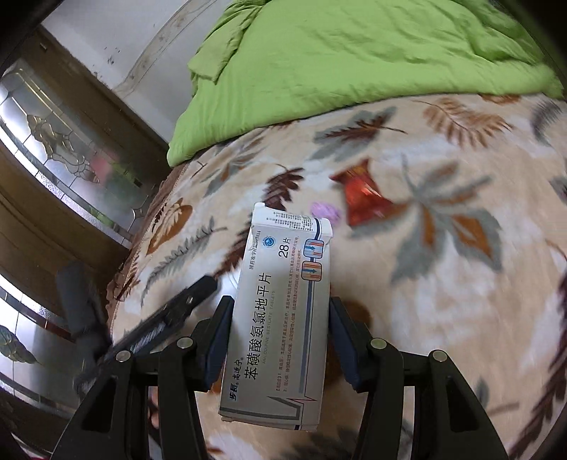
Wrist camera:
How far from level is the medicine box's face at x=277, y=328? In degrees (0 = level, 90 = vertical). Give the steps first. Normal (right, down, forward): [0.09, -0.54, -0.83]
Up: [-0.48, -0.54, -0.69]
Result: 35 degrees.
